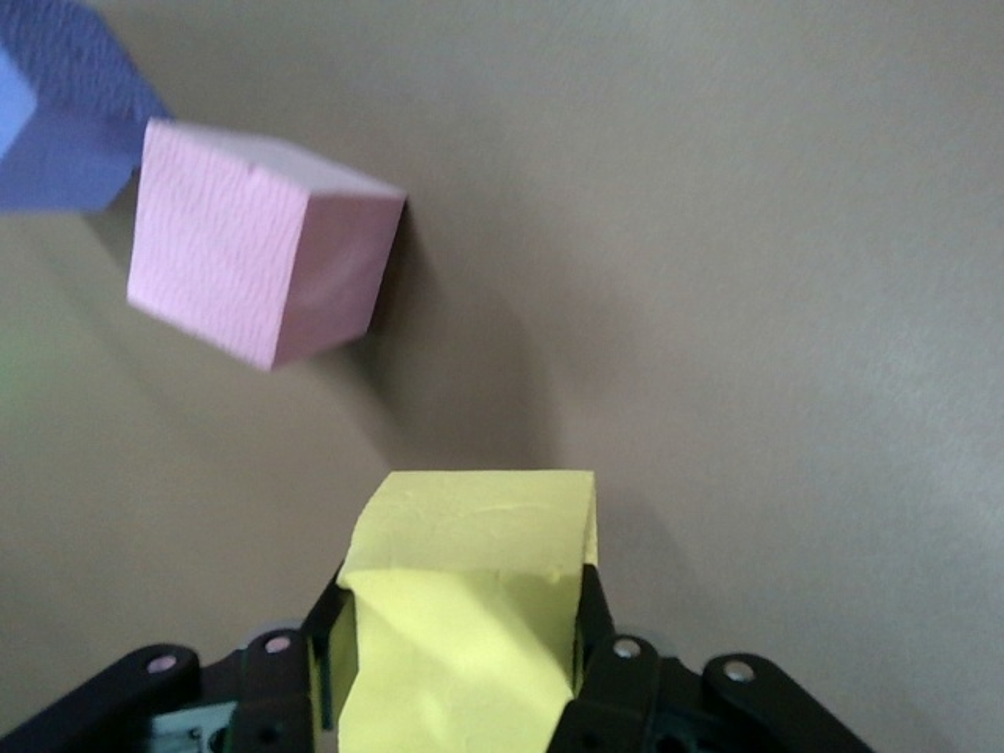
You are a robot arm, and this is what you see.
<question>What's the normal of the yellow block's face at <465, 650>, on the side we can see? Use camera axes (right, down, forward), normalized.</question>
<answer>[-0.13, 0.13, -0.98]</answer>
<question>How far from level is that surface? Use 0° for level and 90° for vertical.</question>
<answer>13°</answer>
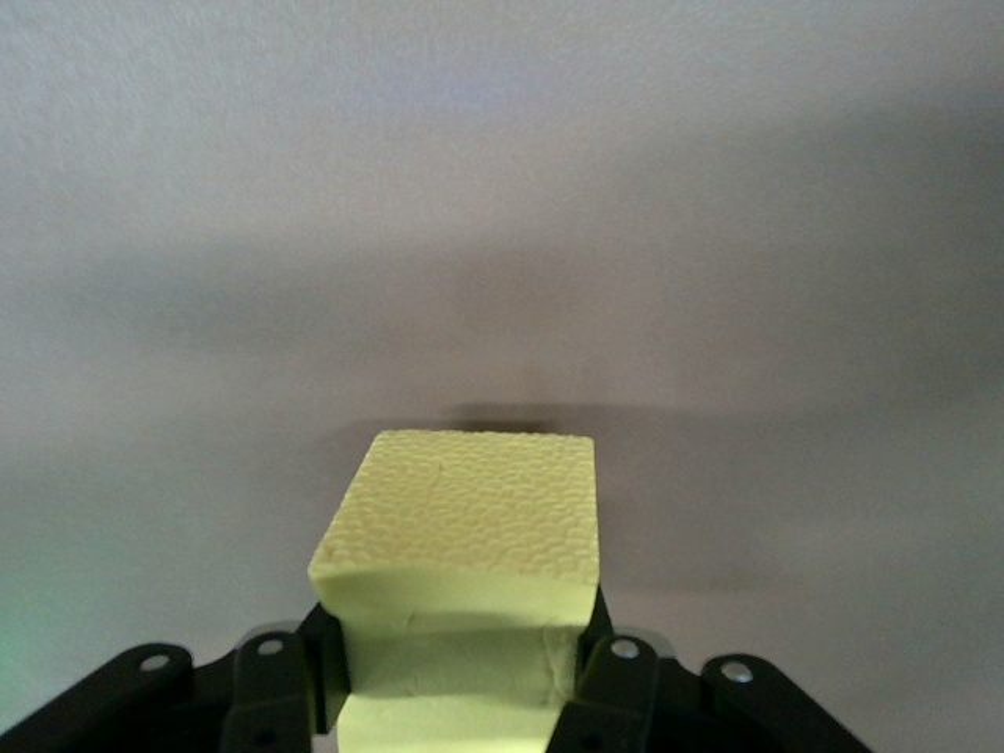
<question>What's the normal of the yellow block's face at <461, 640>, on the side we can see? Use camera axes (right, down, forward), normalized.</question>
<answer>[-0.07, 0.37, -0.92]</answer>
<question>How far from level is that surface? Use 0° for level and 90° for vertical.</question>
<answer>4°</answer>
